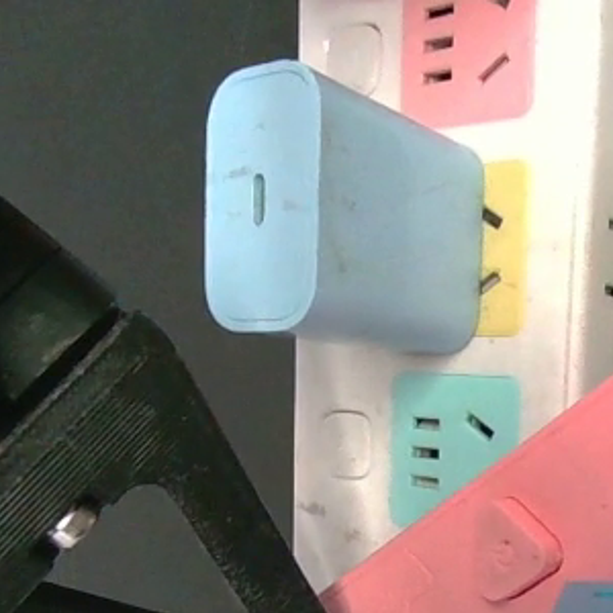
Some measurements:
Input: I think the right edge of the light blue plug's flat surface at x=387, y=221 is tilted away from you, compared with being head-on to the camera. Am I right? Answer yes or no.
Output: Yes.
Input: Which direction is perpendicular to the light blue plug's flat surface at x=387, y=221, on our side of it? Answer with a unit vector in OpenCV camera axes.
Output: (0.65, -0.02, -0.76)
